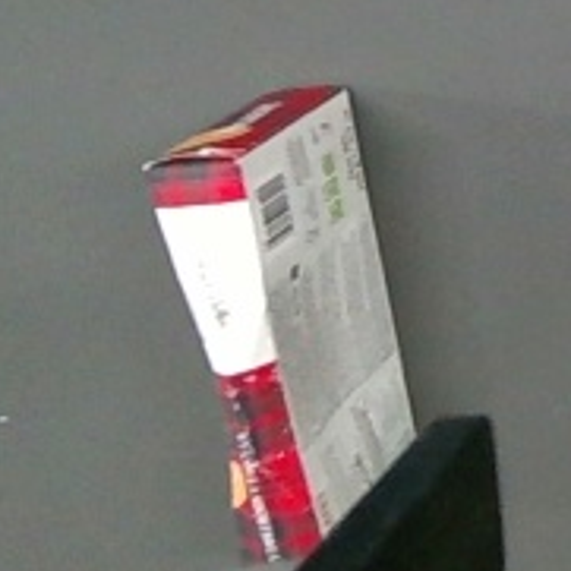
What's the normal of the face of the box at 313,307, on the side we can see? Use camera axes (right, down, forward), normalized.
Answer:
(0.87, 0.00, -0.49)
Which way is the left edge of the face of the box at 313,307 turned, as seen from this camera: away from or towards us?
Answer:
towards
